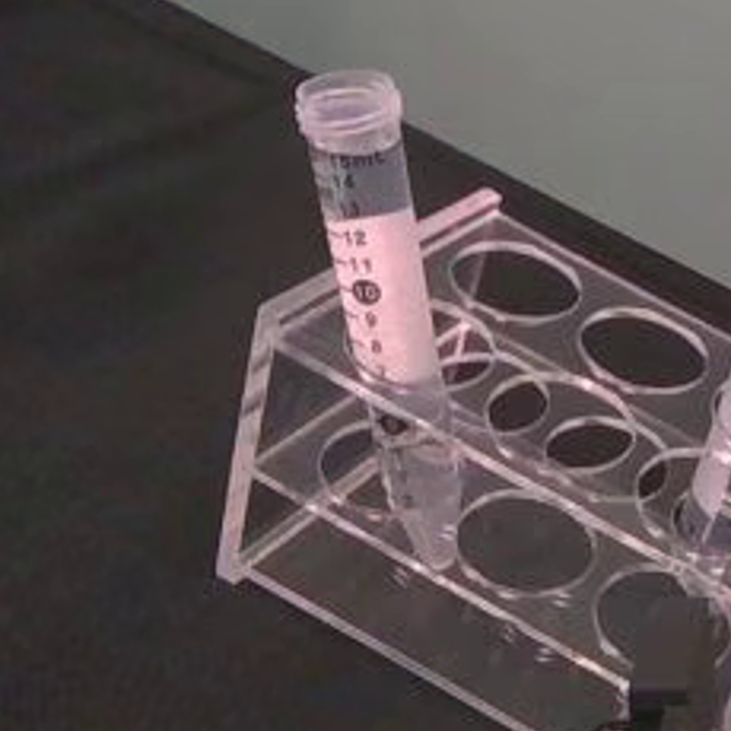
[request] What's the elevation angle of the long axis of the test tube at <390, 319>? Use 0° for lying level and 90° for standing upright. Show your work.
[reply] Ends: lower <443, 568>; upper <339, 72>
Axis, upper to lower (right, down, forward): x=0.19, y=0.81, z=0.56
Up: x=0.03, y=-0.63, z=-0.77
Result: 70°
